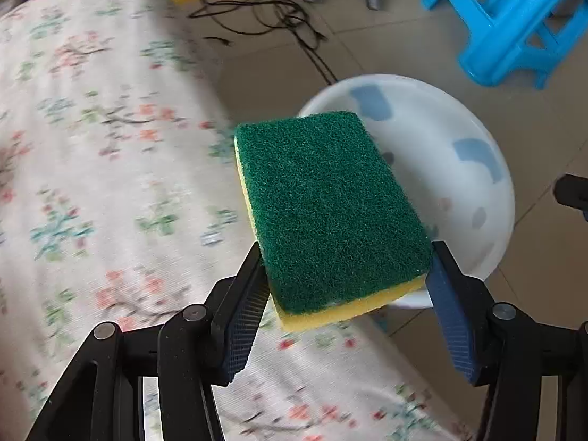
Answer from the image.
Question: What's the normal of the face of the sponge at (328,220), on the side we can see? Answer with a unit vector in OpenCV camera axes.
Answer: (-0.02, -0.51, -0.86)

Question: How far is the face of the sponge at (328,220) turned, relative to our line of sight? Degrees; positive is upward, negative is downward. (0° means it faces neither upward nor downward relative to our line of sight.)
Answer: 31

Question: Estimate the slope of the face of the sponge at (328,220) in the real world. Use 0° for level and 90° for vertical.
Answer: 16 degrees.

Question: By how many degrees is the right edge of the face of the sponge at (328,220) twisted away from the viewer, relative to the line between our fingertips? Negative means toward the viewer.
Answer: 7

